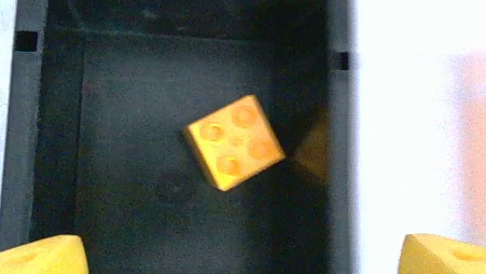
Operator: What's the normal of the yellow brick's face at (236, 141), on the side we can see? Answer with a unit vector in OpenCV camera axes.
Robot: x=0.19, y=-0.01, z=-0.98
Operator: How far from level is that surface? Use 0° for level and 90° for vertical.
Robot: 1°
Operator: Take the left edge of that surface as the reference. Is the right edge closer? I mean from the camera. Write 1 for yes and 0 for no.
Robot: 0
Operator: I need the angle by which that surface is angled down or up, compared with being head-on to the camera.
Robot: 0°
